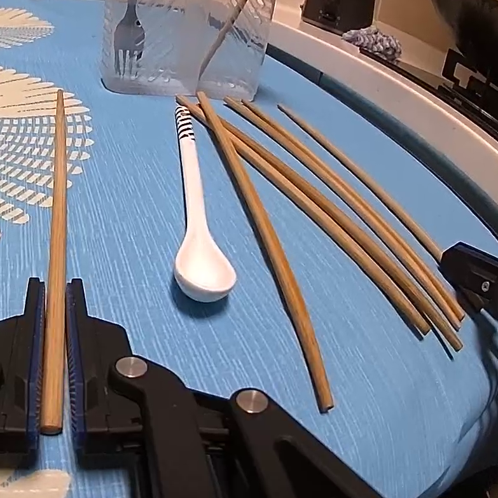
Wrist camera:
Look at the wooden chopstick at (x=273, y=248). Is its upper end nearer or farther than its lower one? farther
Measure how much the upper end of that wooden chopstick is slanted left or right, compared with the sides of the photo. 22 degrees left
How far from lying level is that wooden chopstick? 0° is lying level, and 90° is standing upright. 1 degree
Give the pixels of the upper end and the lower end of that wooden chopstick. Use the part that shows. (x=196, y=93) and (x=327, y=411)
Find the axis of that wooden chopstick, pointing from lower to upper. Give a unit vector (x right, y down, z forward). x=-0.27, y=-0.69, z=0.67
